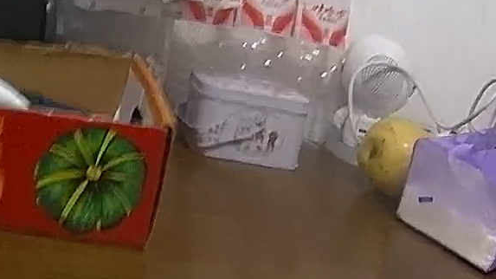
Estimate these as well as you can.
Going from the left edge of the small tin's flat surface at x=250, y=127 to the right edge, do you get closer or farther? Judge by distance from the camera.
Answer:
farther
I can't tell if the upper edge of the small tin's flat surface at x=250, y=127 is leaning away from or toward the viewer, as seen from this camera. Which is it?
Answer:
toward the viewer
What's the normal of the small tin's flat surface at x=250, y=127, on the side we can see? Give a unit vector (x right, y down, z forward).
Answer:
x=0.30, y=0.21, z=-0.93
